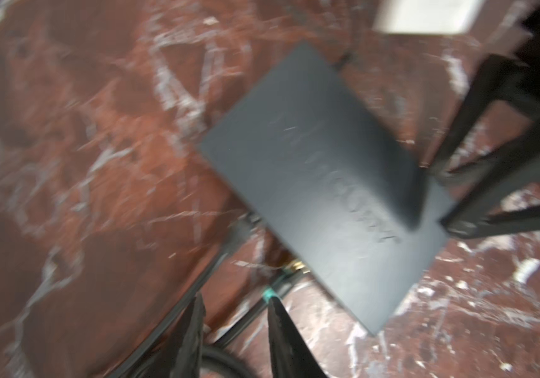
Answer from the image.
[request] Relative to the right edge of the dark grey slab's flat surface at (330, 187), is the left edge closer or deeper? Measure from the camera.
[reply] closer
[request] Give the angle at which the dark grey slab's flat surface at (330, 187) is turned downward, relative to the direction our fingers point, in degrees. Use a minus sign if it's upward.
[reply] -31
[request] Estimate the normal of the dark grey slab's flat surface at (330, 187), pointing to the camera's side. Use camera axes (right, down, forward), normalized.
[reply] [0.25, -0.08, -0.96]
